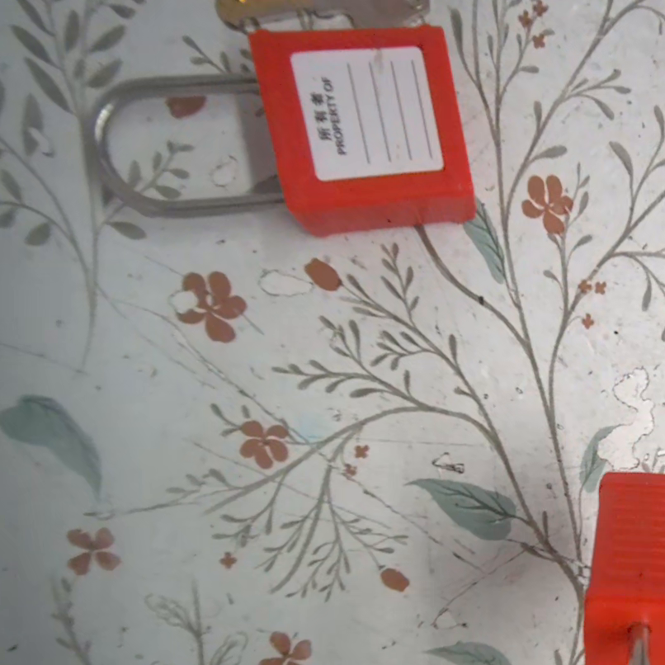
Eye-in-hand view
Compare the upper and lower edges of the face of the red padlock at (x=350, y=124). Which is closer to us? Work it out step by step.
Normal (right, down, forward): x=-0.23, y=-0.14, z=-0.96
Result: The lower edge
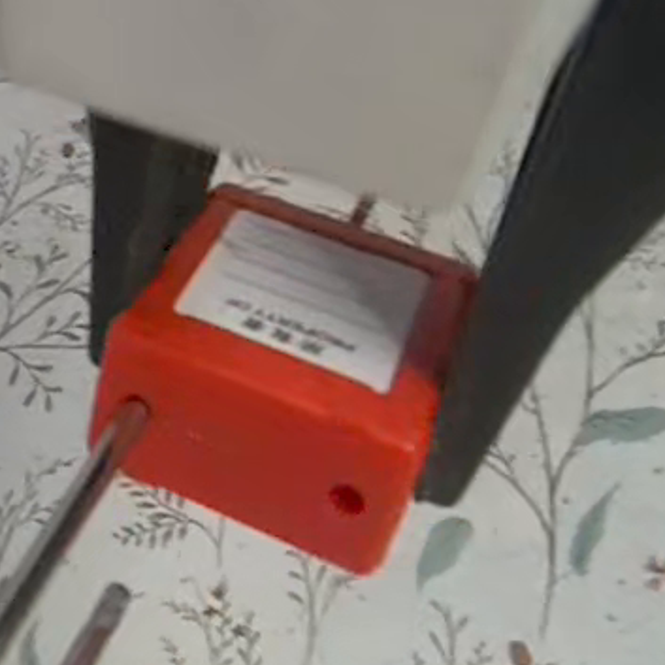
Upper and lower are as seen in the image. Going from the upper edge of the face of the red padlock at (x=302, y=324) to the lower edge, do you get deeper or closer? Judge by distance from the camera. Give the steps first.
Normal (right, down, forward): x=0.24, y=-0.79, z=-0.56
Result: Closer
